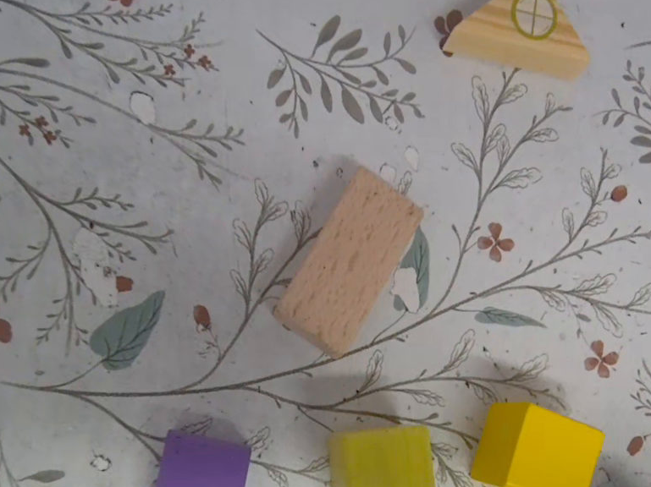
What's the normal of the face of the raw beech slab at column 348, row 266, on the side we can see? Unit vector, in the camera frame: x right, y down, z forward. [0.17, -0.26, -0.95]
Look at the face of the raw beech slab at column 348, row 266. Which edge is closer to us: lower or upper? The lower edge.
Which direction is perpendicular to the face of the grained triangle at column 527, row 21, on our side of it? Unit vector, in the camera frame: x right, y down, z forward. [0.15, -0.25, -0.96]
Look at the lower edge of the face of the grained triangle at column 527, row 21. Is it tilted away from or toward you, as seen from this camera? Toward me.
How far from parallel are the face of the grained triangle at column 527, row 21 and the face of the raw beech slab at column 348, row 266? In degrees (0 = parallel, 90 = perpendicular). 2°.
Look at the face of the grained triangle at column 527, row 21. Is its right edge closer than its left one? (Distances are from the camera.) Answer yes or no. No.
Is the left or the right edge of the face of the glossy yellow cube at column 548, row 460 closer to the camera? The left edge.
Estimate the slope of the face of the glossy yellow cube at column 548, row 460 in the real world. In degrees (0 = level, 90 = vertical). 3°.
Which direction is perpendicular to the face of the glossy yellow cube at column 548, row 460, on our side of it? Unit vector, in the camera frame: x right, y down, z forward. [0.12, -0.25, -0.96]
